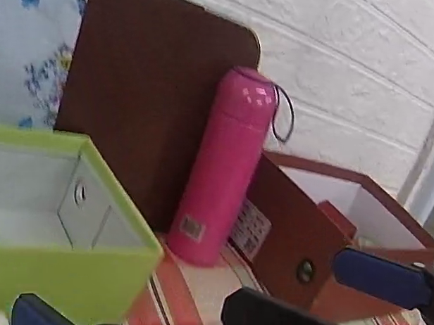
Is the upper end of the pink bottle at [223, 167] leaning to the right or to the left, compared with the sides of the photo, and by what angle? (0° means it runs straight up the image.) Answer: right by 19°
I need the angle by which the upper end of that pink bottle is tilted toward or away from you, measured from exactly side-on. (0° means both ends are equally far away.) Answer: toward by 16°
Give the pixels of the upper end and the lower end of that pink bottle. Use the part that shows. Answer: [252, 70] and [187, 262]
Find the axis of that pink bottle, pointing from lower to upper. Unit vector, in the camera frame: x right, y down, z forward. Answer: [0.33, -0.90, -0.27]
